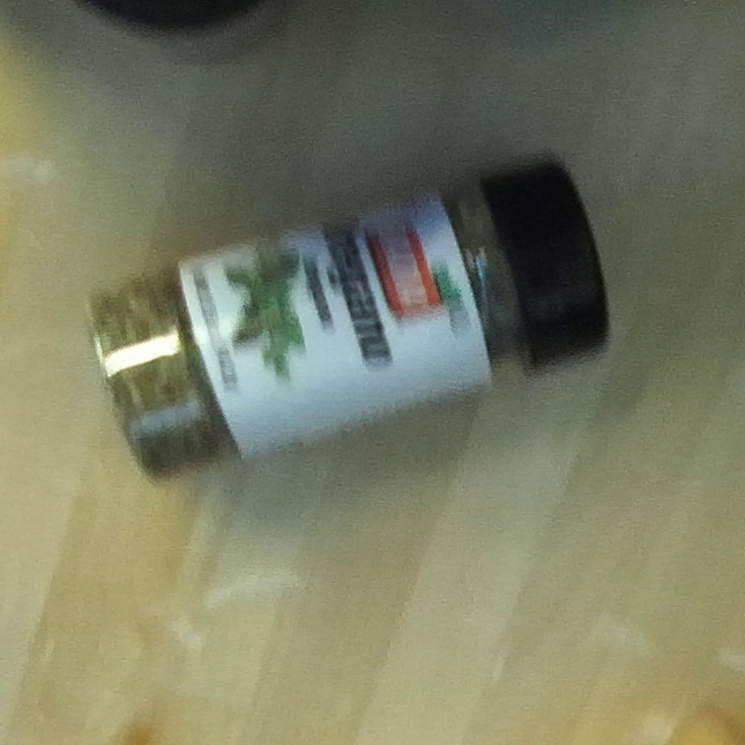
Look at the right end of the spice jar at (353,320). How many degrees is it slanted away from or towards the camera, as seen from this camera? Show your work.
Ends: right (594,246); left (110,395)
Axis, left to right (right, down, forward): [0.95, -0.30, 0.05]
Result: 3 degrees away
